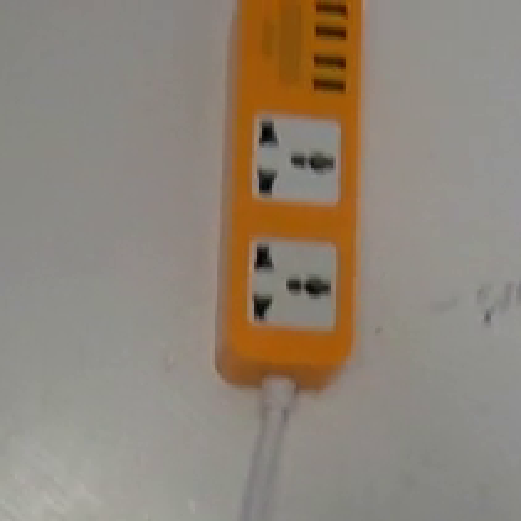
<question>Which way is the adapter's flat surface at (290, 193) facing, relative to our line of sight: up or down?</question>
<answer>up</answer>
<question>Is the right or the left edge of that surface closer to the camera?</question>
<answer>the left edge</answer>
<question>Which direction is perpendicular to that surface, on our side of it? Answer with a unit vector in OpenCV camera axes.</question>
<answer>x=0.15, y=-0.37, z=-0.91</answer>
